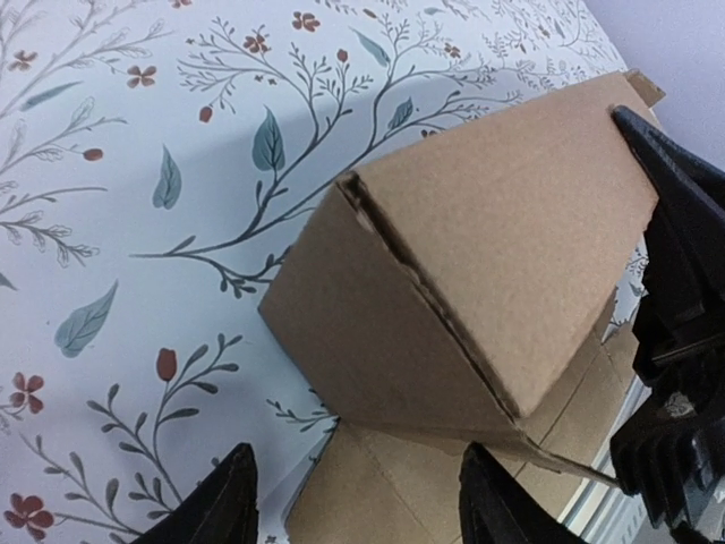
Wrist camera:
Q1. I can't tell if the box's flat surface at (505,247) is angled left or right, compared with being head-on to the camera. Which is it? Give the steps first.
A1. Normal (right, down, forward): (0.32, -0.36, -0.88)
Result: right

